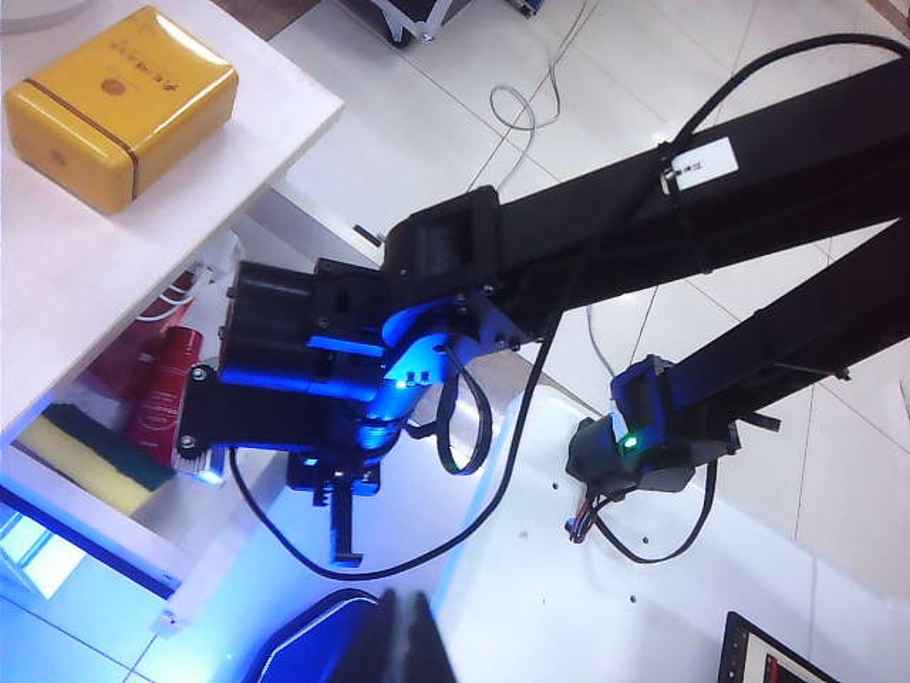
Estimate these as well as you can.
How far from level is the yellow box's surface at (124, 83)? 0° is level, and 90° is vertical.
1 degree
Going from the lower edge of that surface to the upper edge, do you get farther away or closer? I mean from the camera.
farther away
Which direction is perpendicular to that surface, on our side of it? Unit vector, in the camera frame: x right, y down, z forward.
[0.43, -0.40, -0.81]
